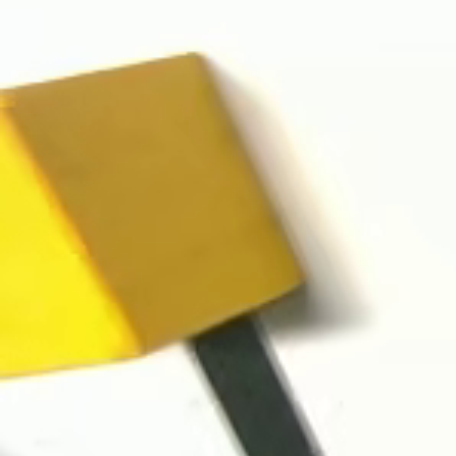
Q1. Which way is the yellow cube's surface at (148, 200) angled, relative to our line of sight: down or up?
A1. Up.

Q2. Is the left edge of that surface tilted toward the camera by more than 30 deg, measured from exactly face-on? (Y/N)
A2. Y

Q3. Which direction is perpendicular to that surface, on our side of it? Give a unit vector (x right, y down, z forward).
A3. [0.66, -0.20, -0.72]

